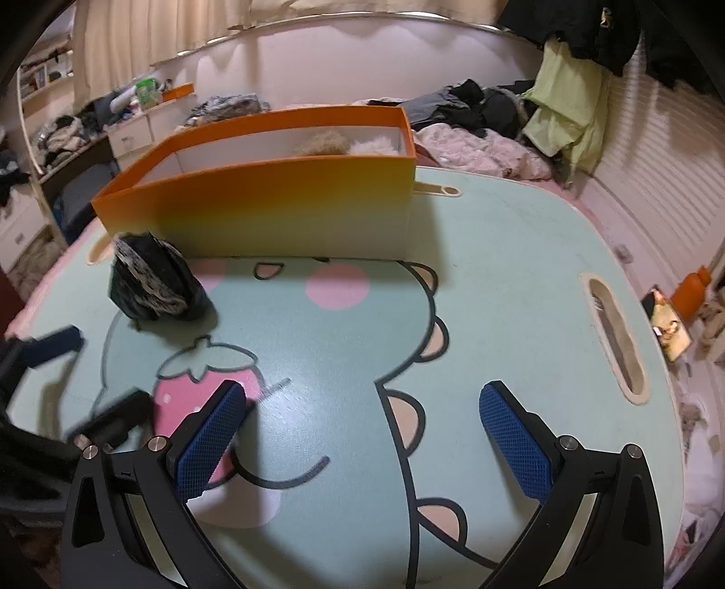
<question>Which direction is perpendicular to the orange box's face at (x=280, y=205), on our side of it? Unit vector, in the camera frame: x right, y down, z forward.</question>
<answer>x=-0.06, y=0.79, z=-0.60</answer>
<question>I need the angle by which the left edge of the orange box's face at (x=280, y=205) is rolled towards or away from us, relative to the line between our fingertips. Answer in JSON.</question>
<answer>{"direction": "away", "degrees": 4}</answer>
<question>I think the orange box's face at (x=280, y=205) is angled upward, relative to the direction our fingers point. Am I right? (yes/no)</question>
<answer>no</answer>
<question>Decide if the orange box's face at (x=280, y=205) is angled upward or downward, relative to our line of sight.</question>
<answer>down</answer>
